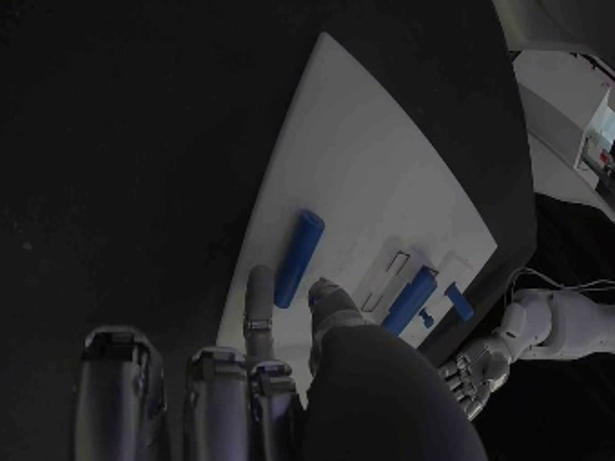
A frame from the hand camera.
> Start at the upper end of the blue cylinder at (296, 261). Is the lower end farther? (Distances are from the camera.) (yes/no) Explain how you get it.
Ends: lower (278, 306); upper (315, 215)
Axis, upper to lower (right, down, forward): (-0.43, 0.83, 0.36)
Result: Yes.
